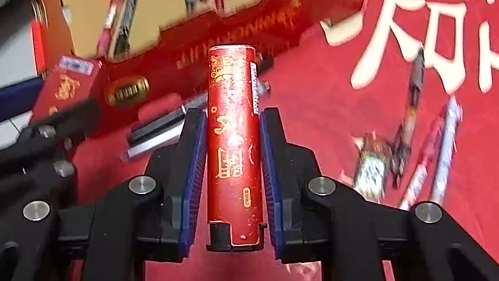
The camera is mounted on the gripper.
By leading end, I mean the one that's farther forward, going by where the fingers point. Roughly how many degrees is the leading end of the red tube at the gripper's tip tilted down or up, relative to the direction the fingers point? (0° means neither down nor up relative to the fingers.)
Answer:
42 deg up
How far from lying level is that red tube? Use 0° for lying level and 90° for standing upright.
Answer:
10 deg
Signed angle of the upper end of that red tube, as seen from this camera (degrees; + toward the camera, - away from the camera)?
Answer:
-15
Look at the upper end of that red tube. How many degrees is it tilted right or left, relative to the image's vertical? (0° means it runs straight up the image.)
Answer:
1 deg left
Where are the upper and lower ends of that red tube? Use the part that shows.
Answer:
(232,45) and (234,251)
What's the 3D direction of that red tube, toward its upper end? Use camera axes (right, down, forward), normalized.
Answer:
x=-0.03, y=-0.97, z=0.25
